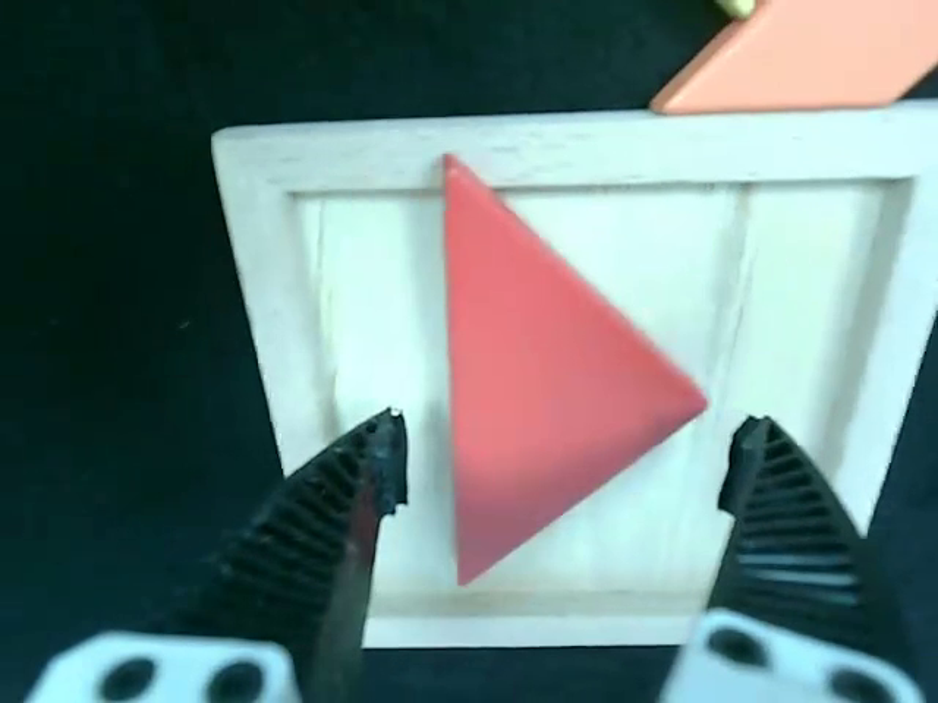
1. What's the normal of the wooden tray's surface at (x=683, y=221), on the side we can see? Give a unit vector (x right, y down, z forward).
[0.05, 0.49, -0.87]
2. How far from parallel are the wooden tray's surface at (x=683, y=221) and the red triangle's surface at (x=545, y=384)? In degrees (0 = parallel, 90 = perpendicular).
1 degree
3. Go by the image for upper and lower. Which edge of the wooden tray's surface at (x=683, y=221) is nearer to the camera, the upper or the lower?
the upper edge
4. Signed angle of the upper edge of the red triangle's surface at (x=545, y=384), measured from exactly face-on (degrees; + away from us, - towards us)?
-31
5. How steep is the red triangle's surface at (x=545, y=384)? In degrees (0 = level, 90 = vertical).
1 degree
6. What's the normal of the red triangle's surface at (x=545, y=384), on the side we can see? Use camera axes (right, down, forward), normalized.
[0.04, 0.47, -0.88]
